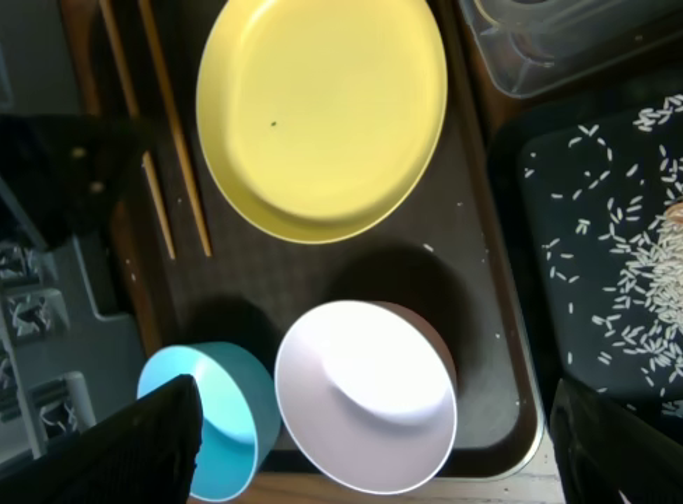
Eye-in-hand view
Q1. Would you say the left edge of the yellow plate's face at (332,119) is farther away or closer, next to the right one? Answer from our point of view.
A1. farther away

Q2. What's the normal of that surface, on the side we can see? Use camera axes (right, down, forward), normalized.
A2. [-0.47, 0.13, -0.87]

